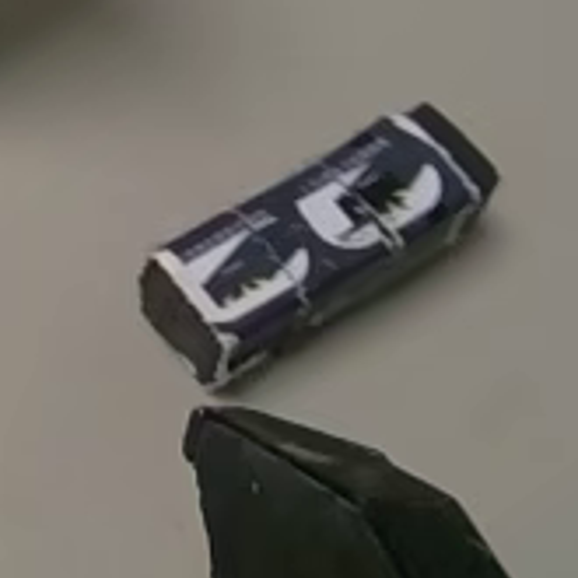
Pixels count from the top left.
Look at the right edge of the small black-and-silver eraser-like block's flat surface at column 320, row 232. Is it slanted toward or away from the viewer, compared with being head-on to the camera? Away.
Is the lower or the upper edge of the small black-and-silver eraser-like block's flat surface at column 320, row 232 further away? Upper.
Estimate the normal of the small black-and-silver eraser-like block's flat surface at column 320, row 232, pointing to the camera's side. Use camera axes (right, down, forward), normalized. (0.23, -0.42, -0.88)
